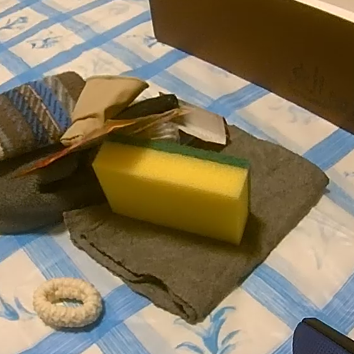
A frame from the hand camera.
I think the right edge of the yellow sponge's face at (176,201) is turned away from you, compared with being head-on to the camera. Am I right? No.
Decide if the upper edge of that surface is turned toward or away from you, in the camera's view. Toward.
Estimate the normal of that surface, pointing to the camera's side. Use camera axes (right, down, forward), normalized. (-0.35, 0.73, -0.59)
